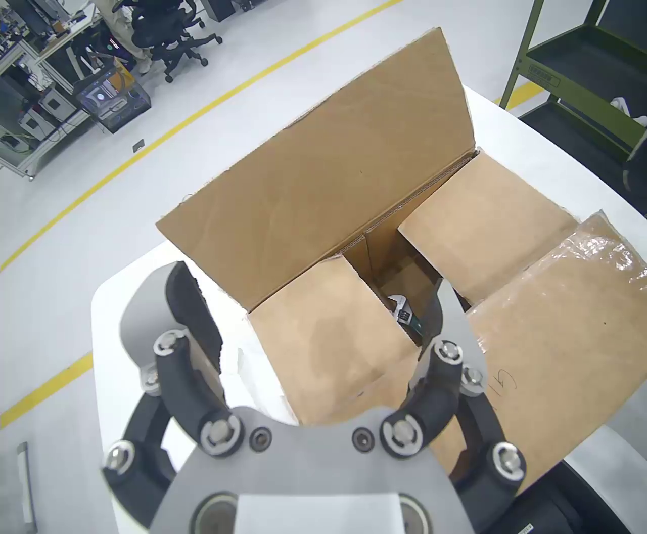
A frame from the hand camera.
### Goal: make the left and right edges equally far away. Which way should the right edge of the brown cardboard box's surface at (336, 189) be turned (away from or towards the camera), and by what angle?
Turn it towards the camera by 22 degrees.

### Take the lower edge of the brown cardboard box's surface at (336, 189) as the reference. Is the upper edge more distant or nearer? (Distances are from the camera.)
Nearer.

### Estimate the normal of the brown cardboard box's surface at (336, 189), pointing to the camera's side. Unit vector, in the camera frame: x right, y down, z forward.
[0.31, 0.52, -0.80]

